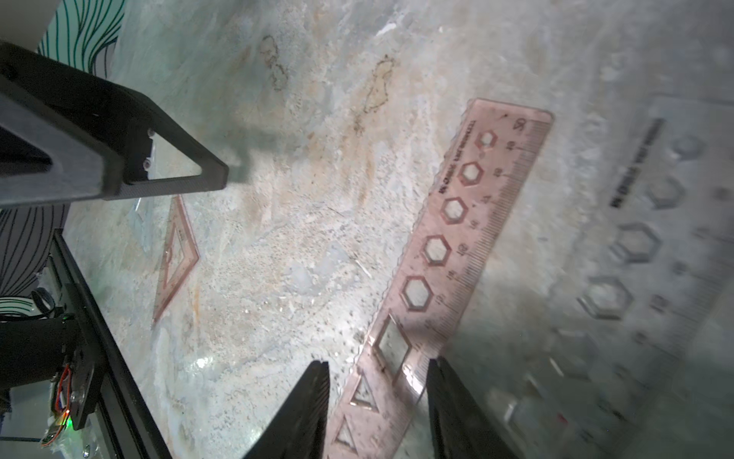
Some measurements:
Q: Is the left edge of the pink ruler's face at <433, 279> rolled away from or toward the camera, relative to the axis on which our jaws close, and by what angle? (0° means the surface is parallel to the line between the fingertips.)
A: Away by 29°
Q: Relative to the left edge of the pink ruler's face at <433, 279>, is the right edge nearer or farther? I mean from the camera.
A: Nearer
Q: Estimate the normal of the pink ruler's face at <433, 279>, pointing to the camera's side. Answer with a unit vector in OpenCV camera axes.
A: [-0.51, -0.11, -0.85]
